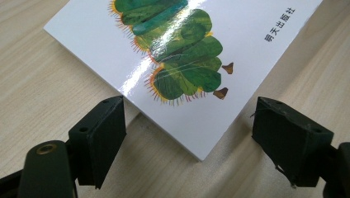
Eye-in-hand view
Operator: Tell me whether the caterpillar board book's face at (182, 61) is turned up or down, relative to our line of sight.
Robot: up
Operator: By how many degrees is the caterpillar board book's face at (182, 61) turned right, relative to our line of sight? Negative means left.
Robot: -4
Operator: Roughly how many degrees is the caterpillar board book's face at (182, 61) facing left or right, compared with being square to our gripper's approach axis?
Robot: left by 6 degrees
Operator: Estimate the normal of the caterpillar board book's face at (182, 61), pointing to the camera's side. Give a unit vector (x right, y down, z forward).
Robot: (-0.09, -0.24, -0.97)
